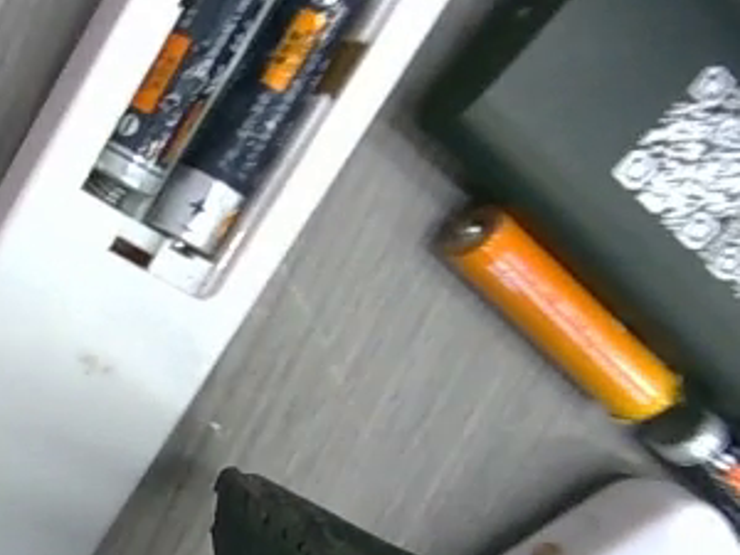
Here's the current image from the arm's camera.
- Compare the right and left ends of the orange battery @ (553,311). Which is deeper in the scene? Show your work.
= Ends: left (454,216); right (660,413)
Axis, right to left (right, down, forward): (-0.64, -0.62, -0.46)
Result: right
